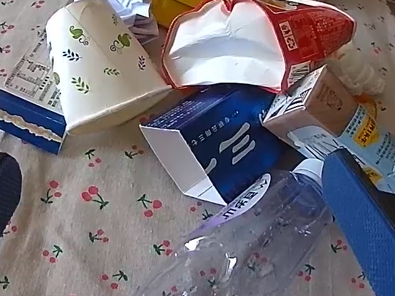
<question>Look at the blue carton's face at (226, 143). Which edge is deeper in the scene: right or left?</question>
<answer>The right edge.</answer>
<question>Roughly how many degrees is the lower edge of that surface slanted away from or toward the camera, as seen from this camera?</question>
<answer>Toward the camera by 3°.</answer>
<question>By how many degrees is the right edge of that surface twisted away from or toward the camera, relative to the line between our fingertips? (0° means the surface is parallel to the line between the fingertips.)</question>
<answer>Away from the camera by 27°.</answer>
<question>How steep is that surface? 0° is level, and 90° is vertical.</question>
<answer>36°.</answer>
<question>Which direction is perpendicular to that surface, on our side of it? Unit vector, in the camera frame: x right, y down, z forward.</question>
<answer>x=0.52, y=-0.03, z=-0.85</answer>
